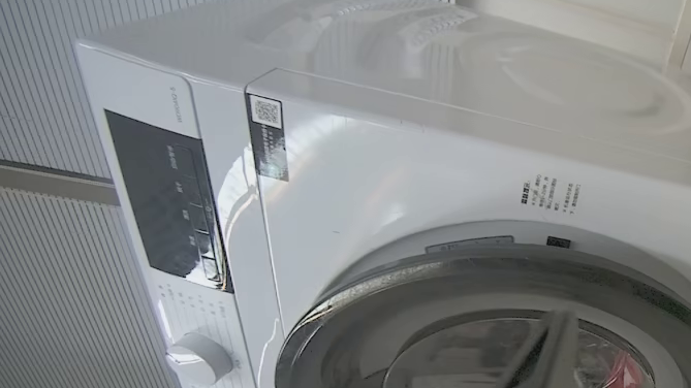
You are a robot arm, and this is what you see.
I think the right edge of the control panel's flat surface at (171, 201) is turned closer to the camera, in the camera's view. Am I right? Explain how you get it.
Normal (right, down, forward): (-0.49, 0.41, -0.77)
Result: Yes.
